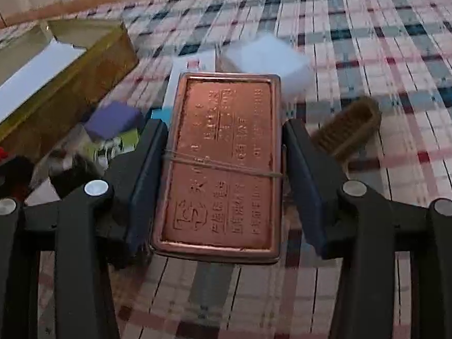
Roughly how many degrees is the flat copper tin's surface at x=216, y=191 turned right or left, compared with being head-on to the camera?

5° left

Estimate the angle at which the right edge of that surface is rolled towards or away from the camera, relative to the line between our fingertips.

4° towards

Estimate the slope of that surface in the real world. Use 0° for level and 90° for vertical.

24°

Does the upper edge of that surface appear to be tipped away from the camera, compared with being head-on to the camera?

yes

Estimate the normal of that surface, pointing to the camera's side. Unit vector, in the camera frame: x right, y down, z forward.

(-0.06, -0.27, -0.96)

